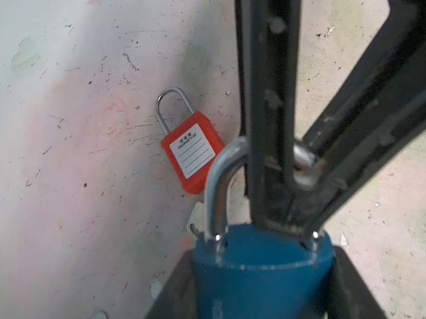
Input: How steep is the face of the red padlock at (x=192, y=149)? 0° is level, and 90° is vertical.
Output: 1°.
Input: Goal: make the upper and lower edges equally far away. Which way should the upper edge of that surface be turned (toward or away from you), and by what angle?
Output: Turn it toward me by 14°.
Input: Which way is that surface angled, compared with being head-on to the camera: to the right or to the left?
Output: Left.
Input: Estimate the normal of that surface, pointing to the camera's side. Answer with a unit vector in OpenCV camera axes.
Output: (-0.38, -0.19, -0.91)
